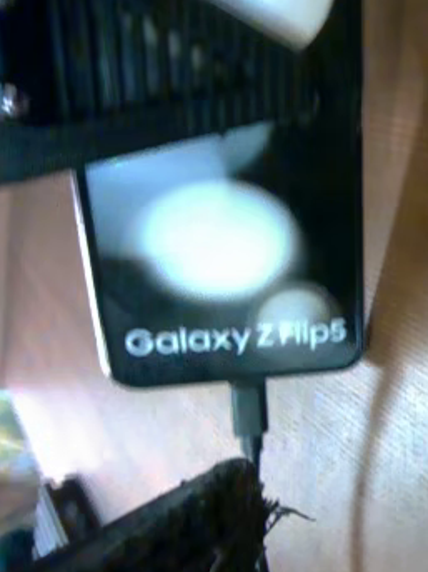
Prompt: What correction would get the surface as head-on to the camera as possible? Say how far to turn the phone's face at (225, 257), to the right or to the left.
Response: Turn it 11 deg right

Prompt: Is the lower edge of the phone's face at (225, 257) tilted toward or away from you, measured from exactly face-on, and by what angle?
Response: 16 deg away

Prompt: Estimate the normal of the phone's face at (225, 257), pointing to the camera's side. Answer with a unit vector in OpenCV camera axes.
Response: (-0.20, 0.31, -0.93)

